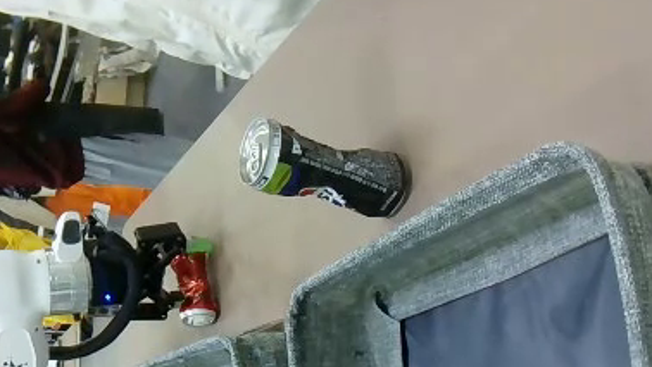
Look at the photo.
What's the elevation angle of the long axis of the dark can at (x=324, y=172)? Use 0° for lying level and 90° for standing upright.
84°
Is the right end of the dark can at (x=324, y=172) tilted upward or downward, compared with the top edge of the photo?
down
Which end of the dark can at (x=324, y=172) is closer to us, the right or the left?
left
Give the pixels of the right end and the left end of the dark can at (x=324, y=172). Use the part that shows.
(x=409, y=193) and (x=238, y=154)
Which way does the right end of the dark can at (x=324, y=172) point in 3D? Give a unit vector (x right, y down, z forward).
[0.88, 0.19, 0.44]
